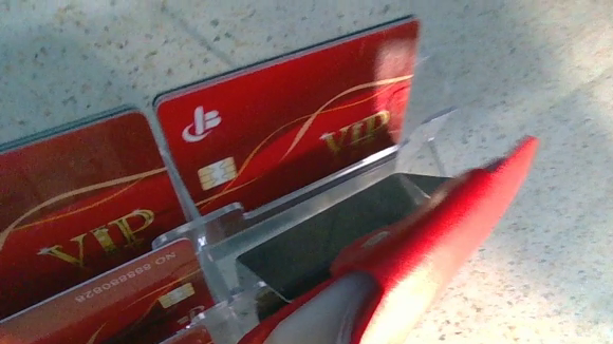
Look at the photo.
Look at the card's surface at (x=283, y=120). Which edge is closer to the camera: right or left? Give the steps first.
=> Normal (right, down, forward): [0.53, 0.55, -0.64]
Result: The left edge.
